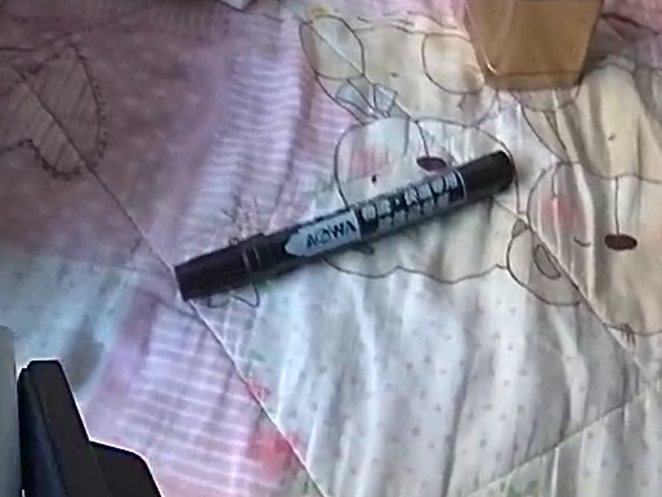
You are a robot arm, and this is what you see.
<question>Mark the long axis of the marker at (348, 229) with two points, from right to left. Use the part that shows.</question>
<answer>(514, 164) and (177, 287)</answer>
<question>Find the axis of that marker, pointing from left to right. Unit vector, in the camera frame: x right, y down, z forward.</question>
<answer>x=0.92, y=-0.30, z=0.25</answer>
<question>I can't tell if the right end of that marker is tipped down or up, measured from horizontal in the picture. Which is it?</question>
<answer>Up.</answer>
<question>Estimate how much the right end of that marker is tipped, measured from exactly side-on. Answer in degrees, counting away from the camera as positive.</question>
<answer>17</answer>
